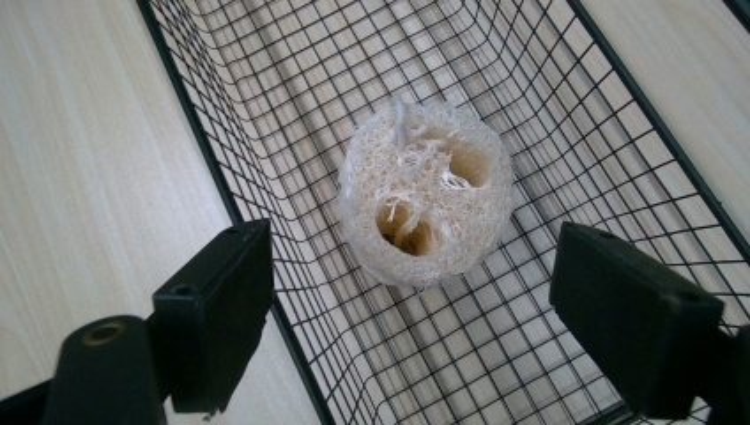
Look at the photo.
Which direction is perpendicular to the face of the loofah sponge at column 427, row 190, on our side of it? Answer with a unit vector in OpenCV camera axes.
x=0.06, y=0.05, z=-1.00
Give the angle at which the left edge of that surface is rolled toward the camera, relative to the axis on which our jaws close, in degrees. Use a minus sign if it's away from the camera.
3
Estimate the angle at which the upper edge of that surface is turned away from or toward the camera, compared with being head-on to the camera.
0°
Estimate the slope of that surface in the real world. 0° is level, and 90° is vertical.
14°
